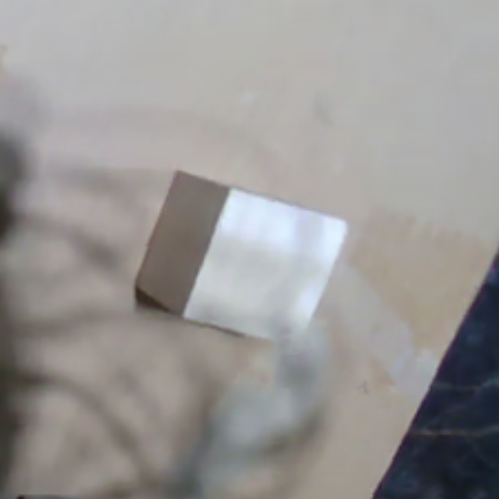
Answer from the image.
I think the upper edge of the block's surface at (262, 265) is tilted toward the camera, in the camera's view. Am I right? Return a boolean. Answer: true
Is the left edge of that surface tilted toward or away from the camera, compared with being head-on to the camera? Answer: toward the camera
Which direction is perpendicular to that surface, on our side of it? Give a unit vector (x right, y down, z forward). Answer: [0.44, 0.21, -0.87]
